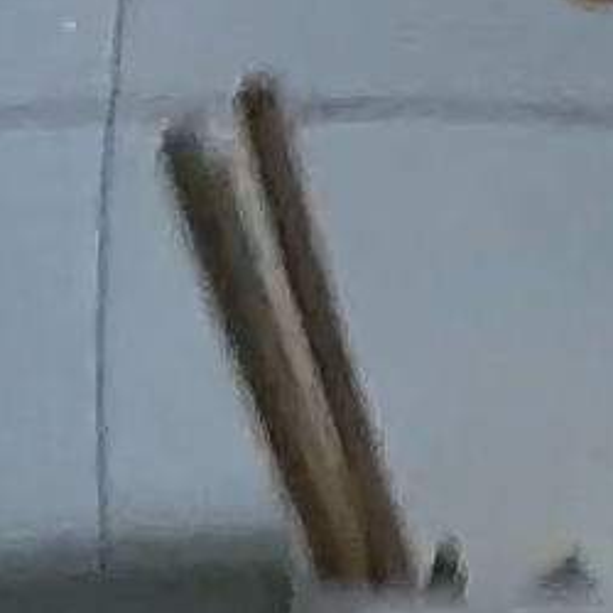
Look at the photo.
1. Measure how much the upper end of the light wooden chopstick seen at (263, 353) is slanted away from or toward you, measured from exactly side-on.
Toward by 34 deg
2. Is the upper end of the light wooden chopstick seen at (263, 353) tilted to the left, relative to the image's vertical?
Yes
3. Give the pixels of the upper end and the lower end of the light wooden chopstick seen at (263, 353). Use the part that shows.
(182, 121) and (355, 582)
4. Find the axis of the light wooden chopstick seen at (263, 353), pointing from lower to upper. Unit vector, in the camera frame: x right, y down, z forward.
x=-0.30, y=-0.79, z=-0.53
